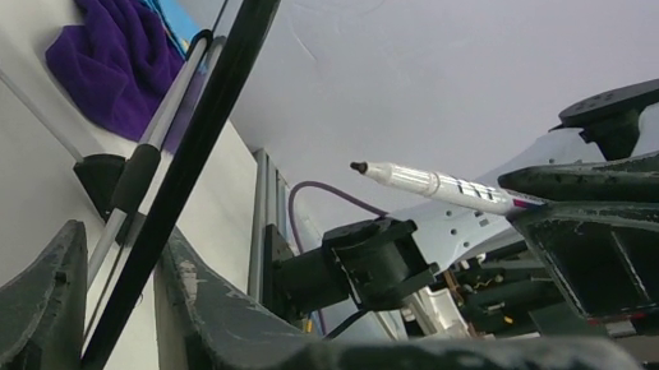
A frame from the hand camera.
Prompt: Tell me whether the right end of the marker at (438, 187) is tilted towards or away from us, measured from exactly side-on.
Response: away from us

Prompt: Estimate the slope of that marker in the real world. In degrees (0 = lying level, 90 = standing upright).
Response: 31 degrees

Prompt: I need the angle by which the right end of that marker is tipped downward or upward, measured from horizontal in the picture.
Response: 14 degrees downward

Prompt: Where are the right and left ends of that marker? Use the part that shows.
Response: (540, 213) and (350, 164)

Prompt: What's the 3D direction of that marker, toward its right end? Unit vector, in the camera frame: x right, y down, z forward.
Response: x=0.77, y=0.19, z=0.60

